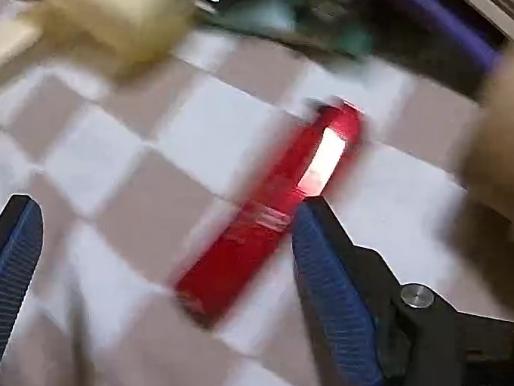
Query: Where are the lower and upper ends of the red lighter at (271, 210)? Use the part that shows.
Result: (187, 312) and (349, 104)
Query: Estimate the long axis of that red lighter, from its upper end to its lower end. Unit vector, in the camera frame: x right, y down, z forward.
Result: [-0.61, 0.77, -0.18]
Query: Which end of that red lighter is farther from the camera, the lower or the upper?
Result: Upper
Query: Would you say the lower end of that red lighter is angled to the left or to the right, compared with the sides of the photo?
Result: Left
